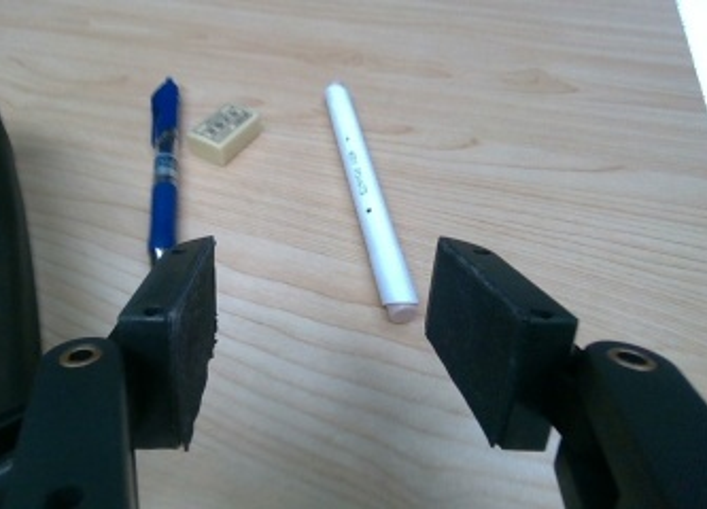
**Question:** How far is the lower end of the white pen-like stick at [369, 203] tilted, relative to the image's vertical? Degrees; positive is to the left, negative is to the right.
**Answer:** -17

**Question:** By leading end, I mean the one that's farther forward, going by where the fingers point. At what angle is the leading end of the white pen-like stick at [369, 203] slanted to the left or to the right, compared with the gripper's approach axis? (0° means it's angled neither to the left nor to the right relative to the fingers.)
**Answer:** Left by 7°.

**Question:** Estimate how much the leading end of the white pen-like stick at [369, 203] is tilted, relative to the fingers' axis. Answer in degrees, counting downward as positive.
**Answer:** -34

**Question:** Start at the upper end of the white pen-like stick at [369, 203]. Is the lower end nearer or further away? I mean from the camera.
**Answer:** Nearer.

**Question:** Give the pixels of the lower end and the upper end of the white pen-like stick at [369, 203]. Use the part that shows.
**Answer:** [405, 321] and [332, 83]

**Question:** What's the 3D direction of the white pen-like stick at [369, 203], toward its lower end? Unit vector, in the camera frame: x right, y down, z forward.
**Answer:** x=0.19, y=0.78, z=-0.60

